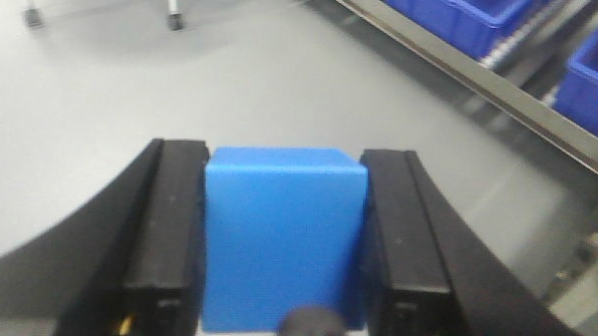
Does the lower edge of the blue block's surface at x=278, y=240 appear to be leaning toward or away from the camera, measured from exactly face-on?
Away from the camera
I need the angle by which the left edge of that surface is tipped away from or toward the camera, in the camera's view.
0°
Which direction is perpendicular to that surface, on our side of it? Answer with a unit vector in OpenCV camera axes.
[0.04, 0.40, -0.92]
